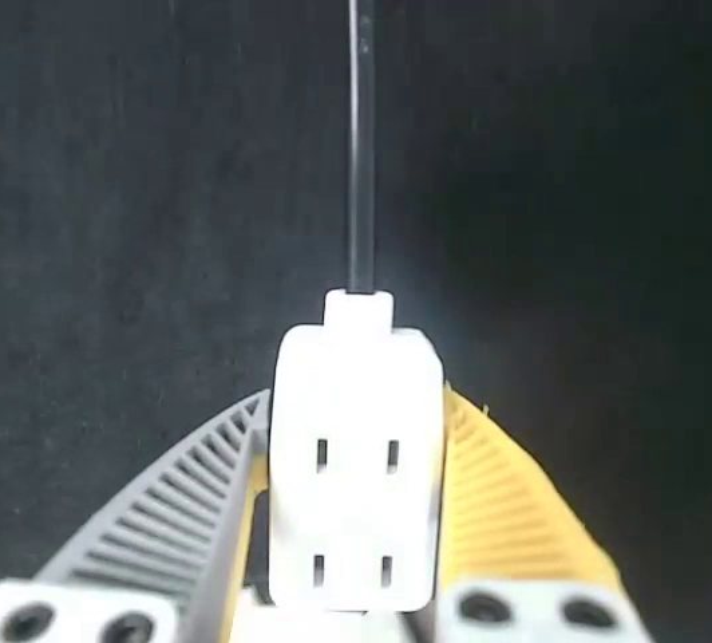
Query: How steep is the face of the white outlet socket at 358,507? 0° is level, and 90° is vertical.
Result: 8 deg.
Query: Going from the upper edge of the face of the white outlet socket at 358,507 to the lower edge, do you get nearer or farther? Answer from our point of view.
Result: Farther.
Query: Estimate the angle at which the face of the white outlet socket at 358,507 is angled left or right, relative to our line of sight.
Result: Right by 2 deg.
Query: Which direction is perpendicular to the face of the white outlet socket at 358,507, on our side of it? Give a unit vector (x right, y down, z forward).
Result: (0.04, 0.19, -0.98)
